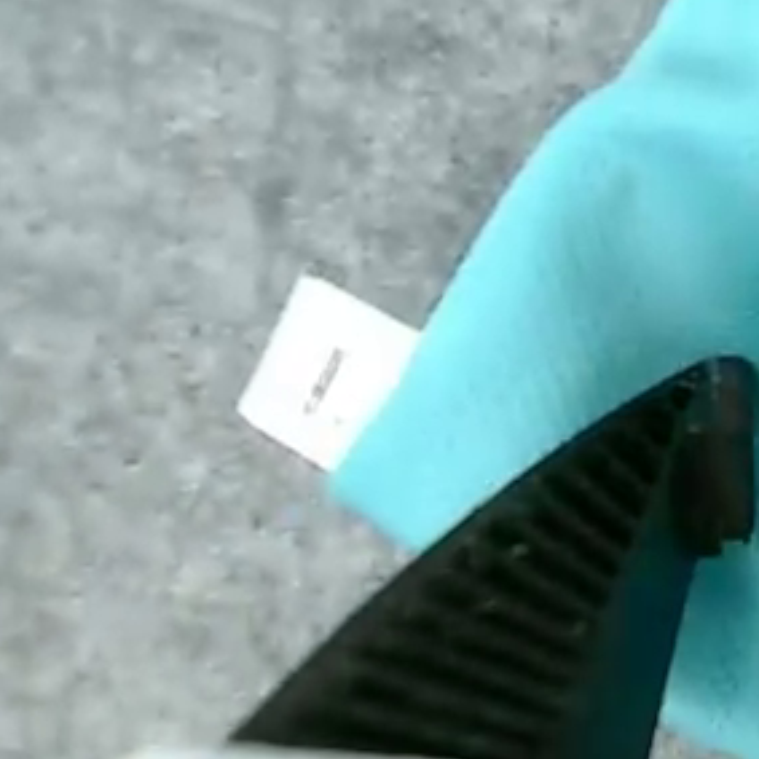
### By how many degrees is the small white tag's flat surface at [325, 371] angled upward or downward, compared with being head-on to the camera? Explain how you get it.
Normal (right, down, forward): x=-0.34, y=0.34, z=-0.88
Result: 21 degrees down

